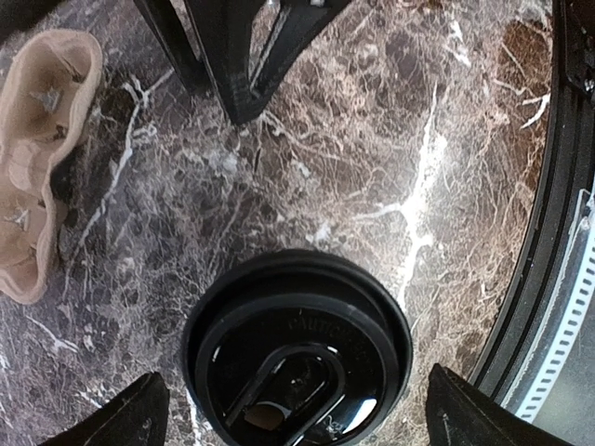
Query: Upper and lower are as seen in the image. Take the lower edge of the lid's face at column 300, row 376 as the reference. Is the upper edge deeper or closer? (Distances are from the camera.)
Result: Closer.
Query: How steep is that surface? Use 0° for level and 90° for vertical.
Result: 5°.
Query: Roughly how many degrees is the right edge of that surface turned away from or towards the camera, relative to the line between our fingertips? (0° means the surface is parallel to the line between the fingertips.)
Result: 0°.
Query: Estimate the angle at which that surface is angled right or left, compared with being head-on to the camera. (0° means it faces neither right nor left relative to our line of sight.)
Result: Right by 2°.
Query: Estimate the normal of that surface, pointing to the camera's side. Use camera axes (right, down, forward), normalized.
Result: (0.01, 0.16, -0.99)
